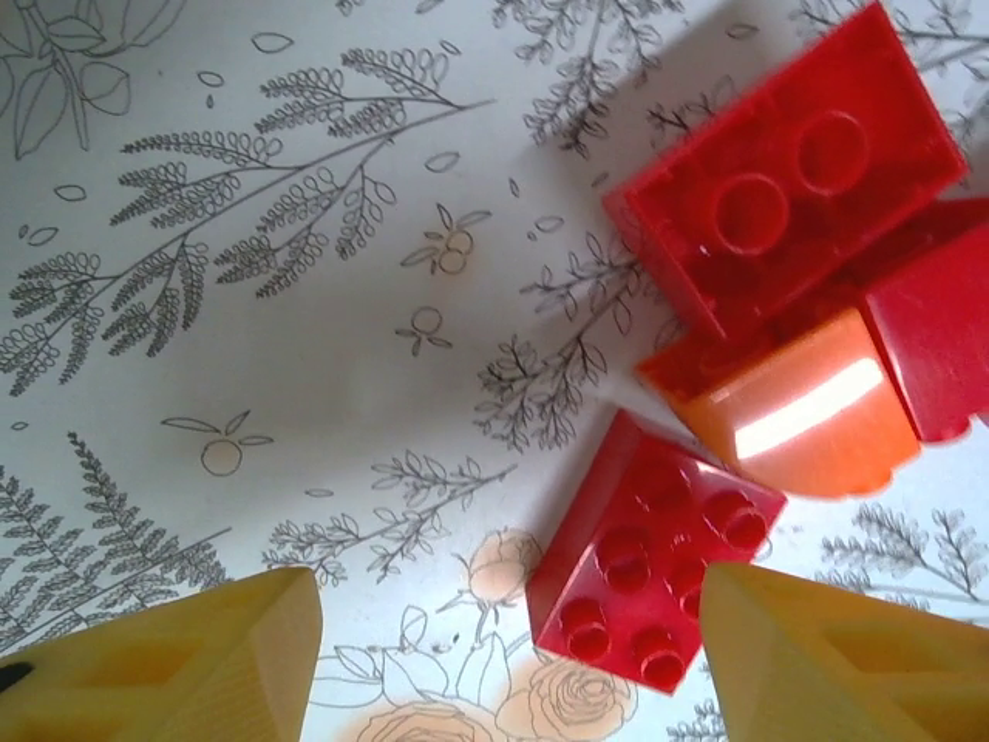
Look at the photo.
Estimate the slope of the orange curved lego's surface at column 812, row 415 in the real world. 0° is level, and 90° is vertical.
0 deg
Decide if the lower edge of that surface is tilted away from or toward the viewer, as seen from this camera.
away
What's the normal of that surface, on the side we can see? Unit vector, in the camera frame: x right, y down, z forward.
[0.04, 0.22, -0.97]
